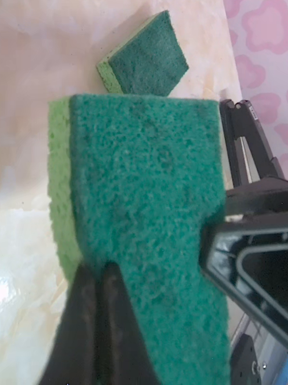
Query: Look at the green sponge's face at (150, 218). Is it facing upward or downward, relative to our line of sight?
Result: down
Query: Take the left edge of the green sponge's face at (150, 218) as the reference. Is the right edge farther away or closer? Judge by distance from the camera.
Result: farther away
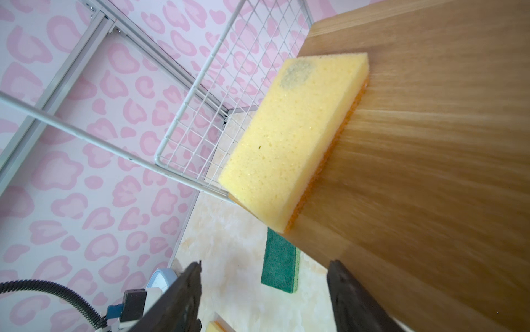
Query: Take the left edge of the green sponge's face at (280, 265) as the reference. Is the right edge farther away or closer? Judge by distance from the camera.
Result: closer
